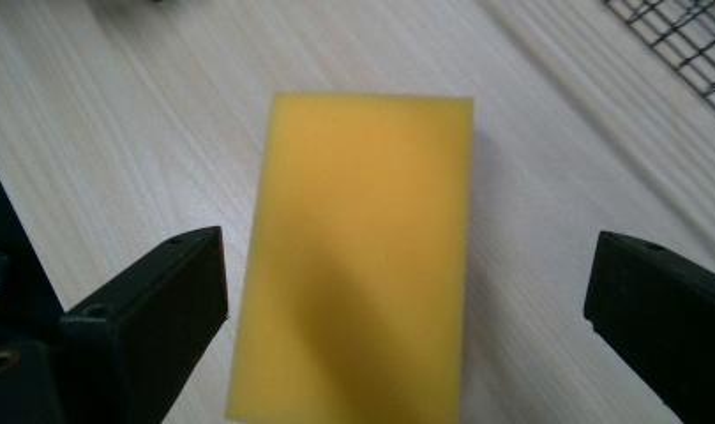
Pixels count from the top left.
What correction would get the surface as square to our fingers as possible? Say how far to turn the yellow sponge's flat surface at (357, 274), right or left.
Turn it 9° right
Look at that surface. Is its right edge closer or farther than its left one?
Closer
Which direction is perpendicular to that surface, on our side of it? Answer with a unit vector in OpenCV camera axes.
x=-0.15, y=-0.19, z=-0.97
